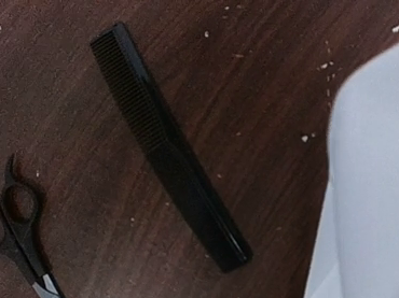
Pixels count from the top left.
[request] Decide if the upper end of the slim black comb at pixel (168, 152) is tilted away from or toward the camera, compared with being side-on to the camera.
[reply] Away from the camera
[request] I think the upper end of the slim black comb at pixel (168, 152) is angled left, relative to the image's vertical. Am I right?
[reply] Yep
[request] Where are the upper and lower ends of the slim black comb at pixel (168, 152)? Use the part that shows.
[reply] (103, 31) and (240, 266)
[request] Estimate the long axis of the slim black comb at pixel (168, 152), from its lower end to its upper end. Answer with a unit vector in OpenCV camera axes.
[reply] (-0.51, -0.84, 0.16)
